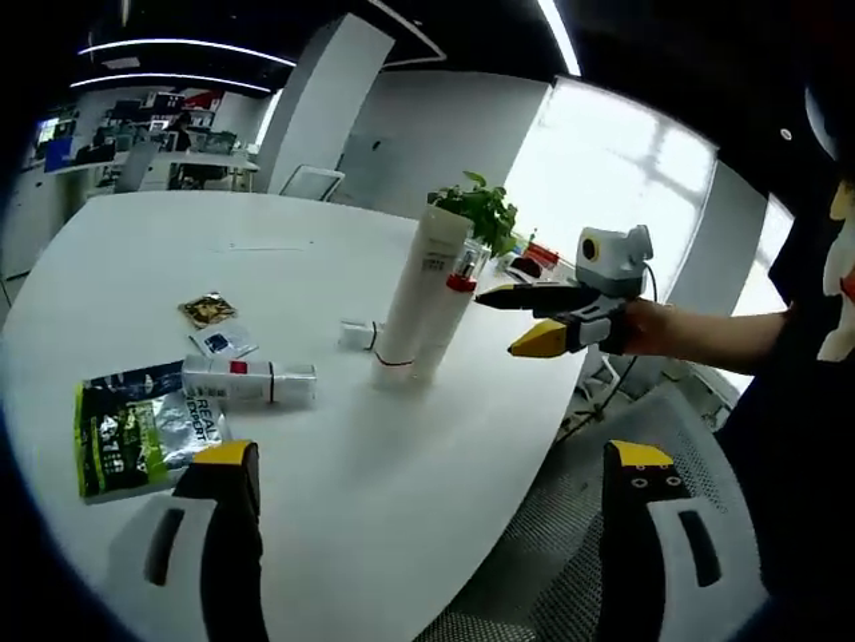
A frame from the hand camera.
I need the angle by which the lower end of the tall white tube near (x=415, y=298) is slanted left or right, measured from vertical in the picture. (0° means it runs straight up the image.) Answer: Left by 21°
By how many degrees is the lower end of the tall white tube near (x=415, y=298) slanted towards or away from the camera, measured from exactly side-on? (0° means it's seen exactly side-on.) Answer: Away by 22°
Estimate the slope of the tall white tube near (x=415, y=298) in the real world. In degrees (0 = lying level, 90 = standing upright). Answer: 88°
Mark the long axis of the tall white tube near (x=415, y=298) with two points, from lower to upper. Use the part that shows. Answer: (x=382, y=385) and (x=450, y=212)
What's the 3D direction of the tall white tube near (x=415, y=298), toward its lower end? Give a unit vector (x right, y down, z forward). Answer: [-0.36, 0.85, 0.39]
